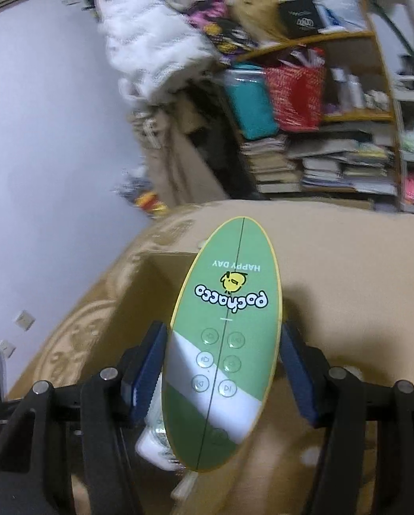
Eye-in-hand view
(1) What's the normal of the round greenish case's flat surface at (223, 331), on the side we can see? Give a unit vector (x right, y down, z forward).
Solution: [-0.13, -0.54, -0.83]
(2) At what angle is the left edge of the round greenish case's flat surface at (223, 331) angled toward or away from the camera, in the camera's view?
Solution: Away by 5 degrees
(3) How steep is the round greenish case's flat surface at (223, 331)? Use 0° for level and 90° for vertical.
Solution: 23 degrees
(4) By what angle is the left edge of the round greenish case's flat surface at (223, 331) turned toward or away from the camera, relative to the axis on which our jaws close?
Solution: Away by 5 degrees
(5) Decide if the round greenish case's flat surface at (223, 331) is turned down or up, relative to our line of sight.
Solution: Up
